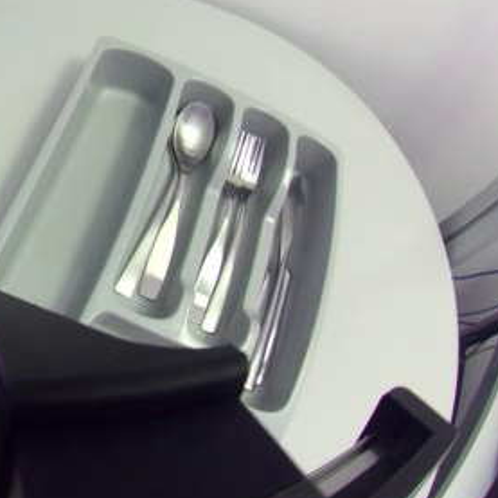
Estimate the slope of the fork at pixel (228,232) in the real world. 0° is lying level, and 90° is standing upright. 4 degrees
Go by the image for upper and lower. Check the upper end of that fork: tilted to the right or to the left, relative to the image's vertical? To the right
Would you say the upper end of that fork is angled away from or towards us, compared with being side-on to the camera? Away from us
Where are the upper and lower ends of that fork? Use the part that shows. (250,132) and (194,328)
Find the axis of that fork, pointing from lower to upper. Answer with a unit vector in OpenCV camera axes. x=0.24, y=-0.88, z=0.42
